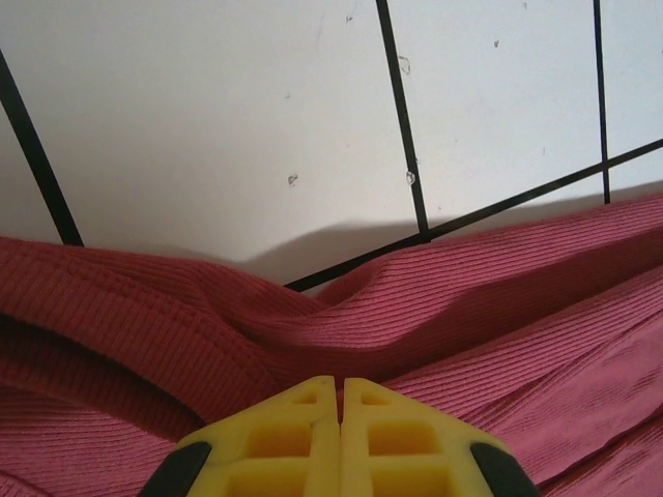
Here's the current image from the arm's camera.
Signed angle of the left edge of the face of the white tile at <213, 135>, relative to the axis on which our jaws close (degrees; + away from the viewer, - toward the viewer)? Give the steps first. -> Normal (right, down, forward): x=0.42, y=0.15, z=-0.89
Line between the fingertips: x=1.00, y=0.00, z=0.00
Result: -25
